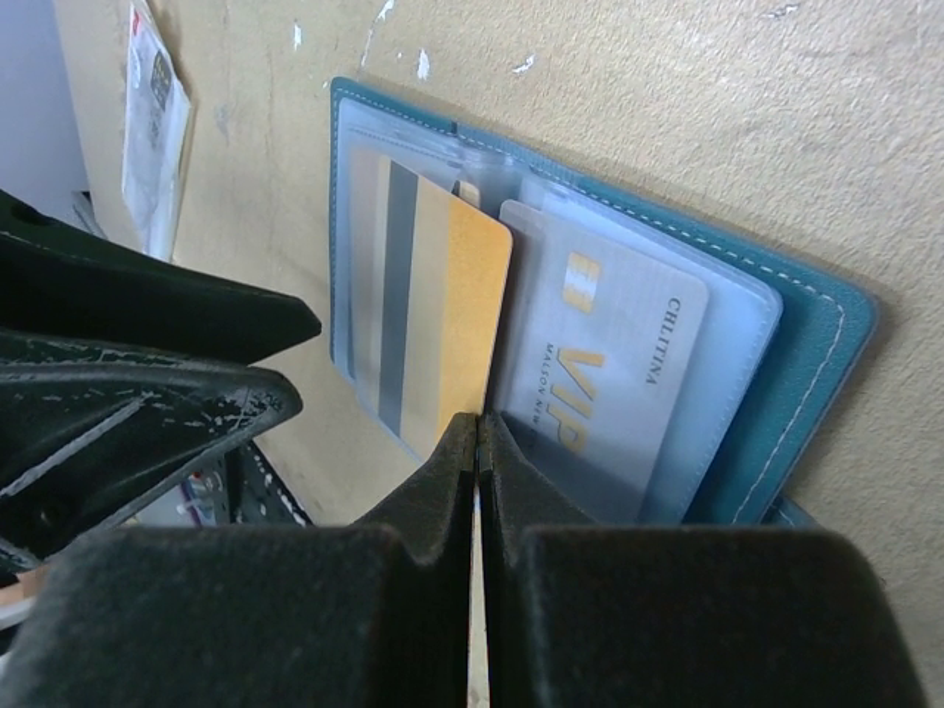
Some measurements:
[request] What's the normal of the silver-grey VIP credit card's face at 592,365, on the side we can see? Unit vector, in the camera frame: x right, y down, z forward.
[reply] [-0.75, 0.24, -0.62]
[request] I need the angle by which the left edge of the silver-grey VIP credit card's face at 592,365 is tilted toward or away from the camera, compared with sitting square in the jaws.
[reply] Away from the camera by 48°
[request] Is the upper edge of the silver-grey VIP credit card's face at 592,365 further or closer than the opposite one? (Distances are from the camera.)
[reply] Closer
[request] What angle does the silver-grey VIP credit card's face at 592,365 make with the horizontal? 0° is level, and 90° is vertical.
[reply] 0°
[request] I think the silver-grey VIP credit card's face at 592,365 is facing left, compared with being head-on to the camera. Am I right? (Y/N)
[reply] Y
